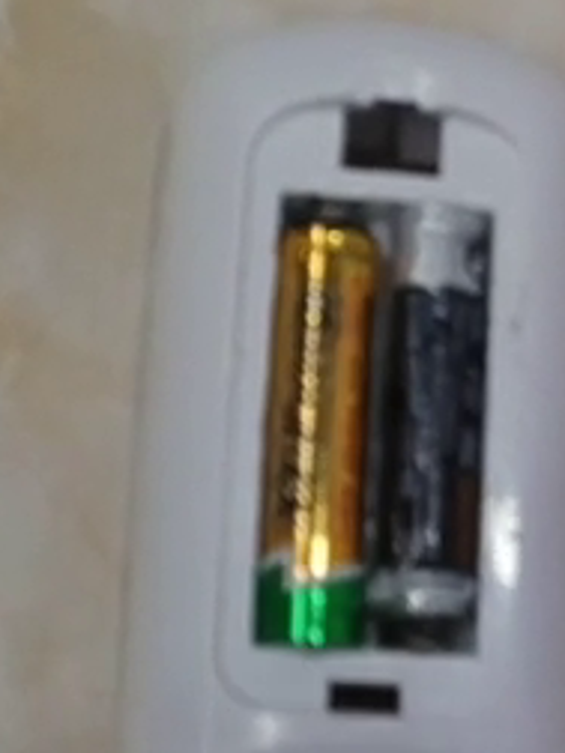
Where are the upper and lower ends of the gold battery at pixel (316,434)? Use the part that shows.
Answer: (328,219) and (307,647)
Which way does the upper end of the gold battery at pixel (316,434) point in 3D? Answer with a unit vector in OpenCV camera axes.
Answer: x=0.05, y=-0.96, z=0.28
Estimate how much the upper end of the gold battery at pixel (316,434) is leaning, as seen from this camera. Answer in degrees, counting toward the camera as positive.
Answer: -14
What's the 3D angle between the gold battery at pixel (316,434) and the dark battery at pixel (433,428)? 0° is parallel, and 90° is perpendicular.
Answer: 0 degrees
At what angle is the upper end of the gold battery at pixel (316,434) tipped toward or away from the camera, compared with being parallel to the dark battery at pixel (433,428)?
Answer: 0 degrees
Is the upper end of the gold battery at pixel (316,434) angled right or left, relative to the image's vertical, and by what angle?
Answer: right by 3 degrees
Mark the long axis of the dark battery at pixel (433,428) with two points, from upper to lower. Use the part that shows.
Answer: (441,204) and (427,649)
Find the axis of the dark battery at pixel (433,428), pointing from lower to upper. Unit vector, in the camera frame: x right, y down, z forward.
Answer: x=0.05, y=-0.96, z=0.27
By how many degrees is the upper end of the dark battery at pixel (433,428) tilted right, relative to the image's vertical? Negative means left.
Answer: 2
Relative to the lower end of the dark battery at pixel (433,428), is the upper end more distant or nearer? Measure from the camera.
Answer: more distant
